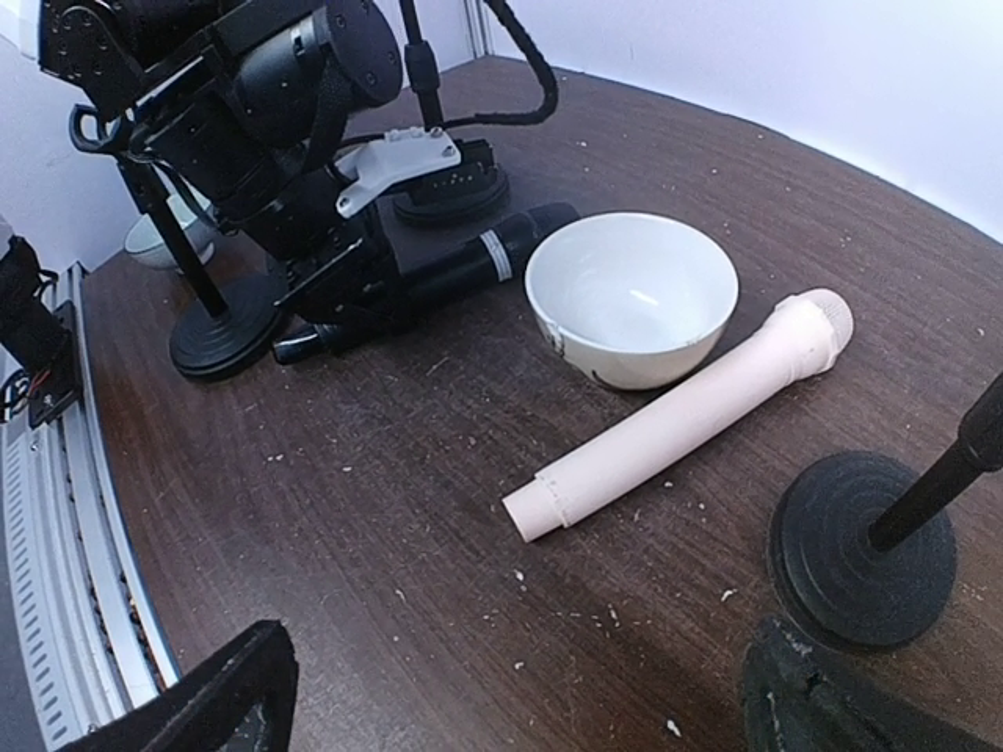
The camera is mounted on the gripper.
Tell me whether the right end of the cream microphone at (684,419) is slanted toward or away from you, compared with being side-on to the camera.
Away.
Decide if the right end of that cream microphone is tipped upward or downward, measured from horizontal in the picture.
Up.
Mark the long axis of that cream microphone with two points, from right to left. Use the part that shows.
(847,305) and (514,523)
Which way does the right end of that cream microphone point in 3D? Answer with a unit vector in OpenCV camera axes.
x=0.87, y=-0.47, z=0.14
